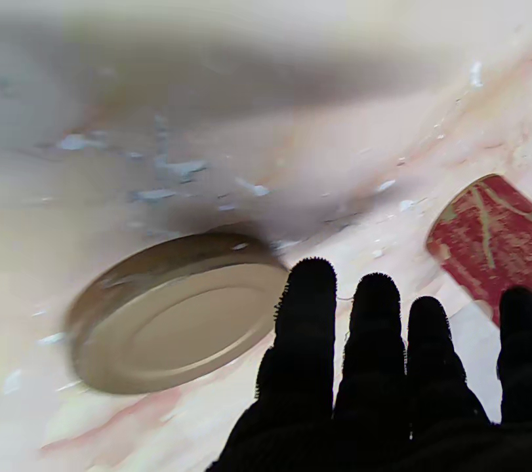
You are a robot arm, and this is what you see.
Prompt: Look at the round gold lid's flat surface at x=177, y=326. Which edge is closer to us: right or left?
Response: The left edge

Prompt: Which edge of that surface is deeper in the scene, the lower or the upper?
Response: The lower edge

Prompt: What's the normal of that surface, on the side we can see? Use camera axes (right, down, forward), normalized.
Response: (0.40, 0.64, -0.66)

